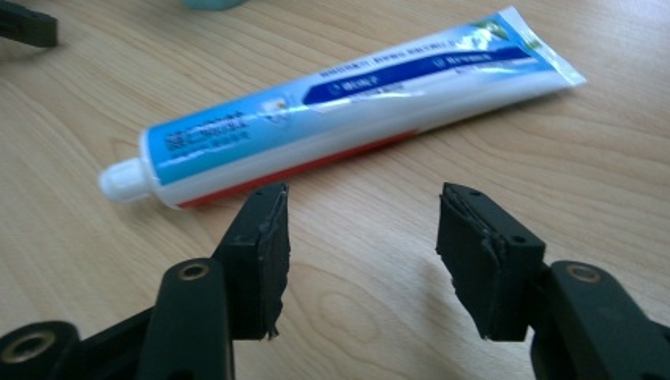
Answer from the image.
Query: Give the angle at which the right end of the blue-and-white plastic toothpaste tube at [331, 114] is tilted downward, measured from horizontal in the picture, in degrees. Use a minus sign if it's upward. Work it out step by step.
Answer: Ends: right [578, 30]; left [104, 193]
Result: -19
